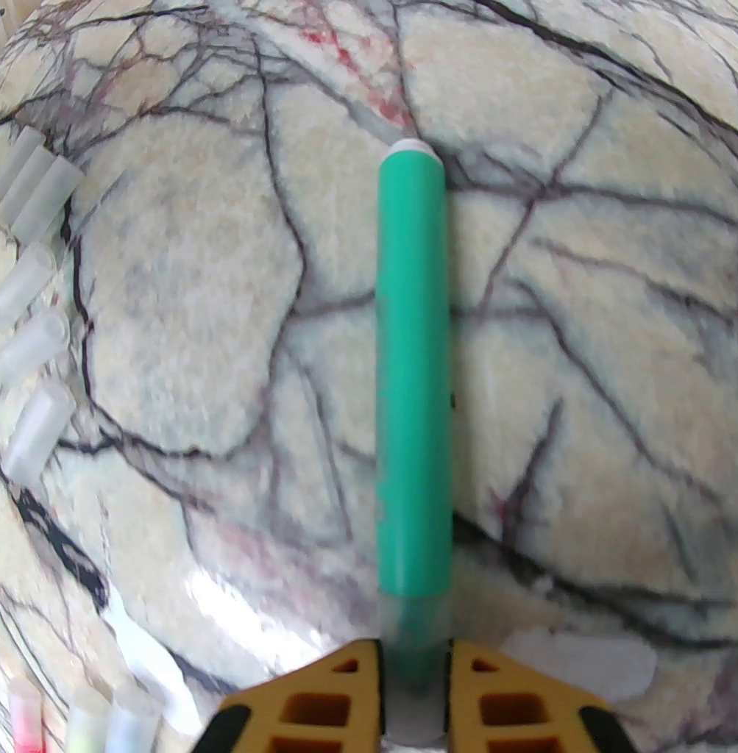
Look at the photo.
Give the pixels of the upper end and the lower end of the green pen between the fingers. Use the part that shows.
<410, 139> and <418, 746>

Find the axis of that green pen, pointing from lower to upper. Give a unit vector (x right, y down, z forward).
x=0.00, y=-0.98, z=0.18

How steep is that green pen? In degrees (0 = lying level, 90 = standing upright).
0 degrees

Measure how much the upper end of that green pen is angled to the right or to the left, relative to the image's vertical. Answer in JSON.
{"direction": "left", "degrees": 1}

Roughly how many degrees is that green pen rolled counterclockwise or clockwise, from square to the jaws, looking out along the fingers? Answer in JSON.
{"direction": "none", "degrees": 0}

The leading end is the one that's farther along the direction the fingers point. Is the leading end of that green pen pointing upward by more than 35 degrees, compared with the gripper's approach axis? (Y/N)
Y

